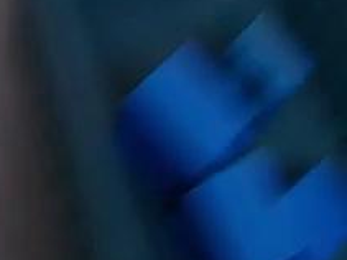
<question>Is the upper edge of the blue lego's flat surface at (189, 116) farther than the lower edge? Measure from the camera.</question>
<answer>yes</answer>
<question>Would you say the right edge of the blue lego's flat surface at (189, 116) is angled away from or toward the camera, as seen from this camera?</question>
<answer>away</answer>
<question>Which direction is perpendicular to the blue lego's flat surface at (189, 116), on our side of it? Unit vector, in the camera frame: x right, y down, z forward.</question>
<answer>x=0.38, y=-0.55, z=-0.75</answer>
